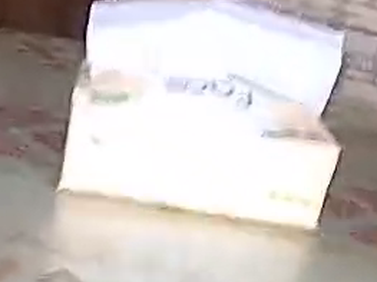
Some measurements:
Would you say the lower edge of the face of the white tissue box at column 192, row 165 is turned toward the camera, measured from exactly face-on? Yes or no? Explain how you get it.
Normal (right, down, forward): (0.06, 0.33, -0.94)
Result: no
